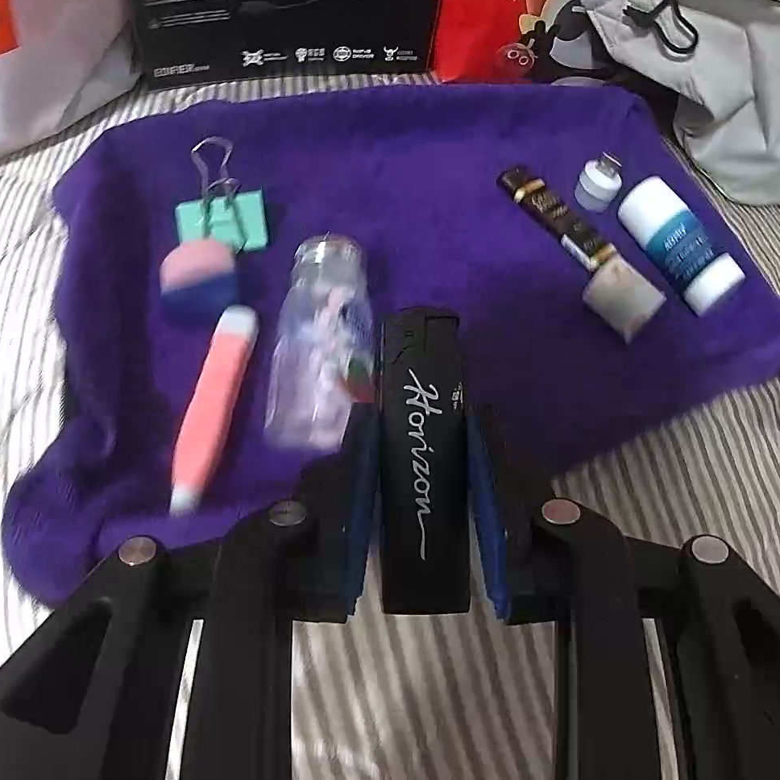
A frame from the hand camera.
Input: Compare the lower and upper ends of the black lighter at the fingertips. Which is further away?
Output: The upper end.
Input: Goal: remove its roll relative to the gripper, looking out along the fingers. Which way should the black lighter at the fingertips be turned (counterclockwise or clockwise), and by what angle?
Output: Turn it clockwise by 1 degree.
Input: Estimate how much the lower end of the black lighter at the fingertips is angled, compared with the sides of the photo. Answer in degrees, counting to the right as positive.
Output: 1
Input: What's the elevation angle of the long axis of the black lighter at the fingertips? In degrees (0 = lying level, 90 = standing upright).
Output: 5 degrees.
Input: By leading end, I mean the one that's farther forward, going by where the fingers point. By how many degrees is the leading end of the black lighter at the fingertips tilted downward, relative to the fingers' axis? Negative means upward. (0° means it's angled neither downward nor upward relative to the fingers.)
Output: -46
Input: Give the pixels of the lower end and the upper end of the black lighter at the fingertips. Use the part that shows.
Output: (425, 613) and (421, 308)
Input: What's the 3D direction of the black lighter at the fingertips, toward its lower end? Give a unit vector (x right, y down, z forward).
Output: [-0.01, 0.95, -0.30]
